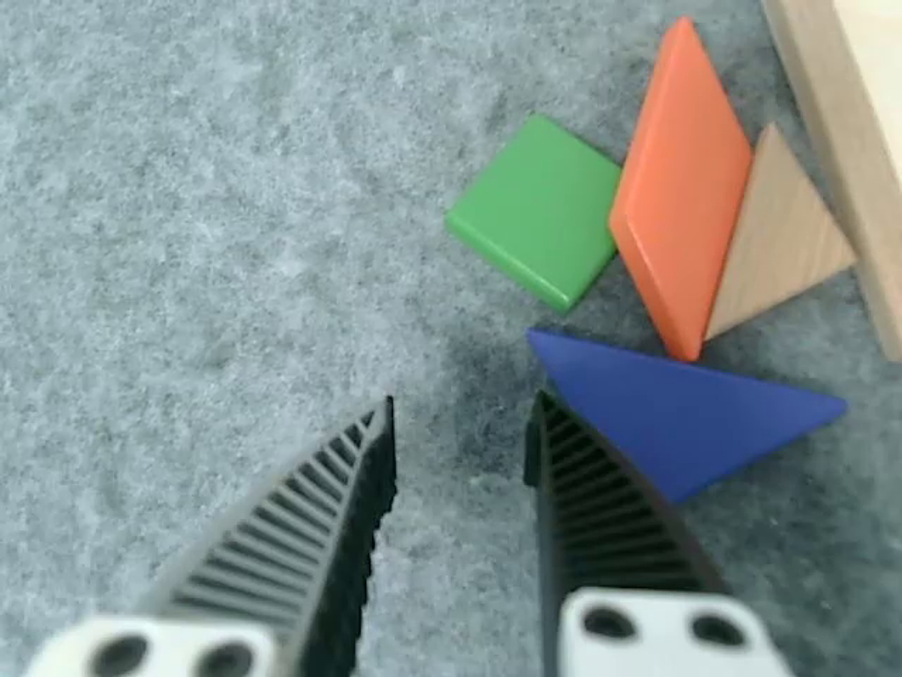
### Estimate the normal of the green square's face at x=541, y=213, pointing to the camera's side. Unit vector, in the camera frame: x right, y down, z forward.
(-0.14, -0.18, -0.97)

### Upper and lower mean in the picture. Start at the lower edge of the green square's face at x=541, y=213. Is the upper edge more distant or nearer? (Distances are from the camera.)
More distant.

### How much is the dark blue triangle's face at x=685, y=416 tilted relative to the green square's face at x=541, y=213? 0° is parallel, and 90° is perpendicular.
5°.

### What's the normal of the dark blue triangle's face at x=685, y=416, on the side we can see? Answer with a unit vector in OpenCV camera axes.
(-0.21, -0.13, -0.97)

